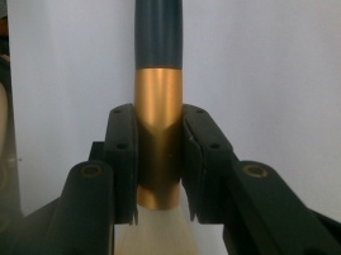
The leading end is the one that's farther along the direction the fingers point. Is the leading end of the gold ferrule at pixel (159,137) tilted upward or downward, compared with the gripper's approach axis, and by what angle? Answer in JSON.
{"direction": "up", "degrees": 75}
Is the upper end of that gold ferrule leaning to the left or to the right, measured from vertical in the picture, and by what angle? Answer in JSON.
{"direction": "right", "degrees": 1}
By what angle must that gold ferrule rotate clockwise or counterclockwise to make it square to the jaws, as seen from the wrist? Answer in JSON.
{"turn": "none", "degrees": 0}
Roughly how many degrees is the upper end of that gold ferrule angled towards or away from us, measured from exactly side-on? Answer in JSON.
{"direction": "towards", "degrees": 9}
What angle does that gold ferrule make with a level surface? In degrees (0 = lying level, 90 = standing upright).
16°
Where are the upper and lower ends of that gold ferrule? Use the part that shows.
(160,68) and (159,208)
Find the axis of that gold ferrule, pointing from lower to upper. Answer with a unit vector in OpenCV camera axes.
x=0.02, y=-0.99, z=-0.11
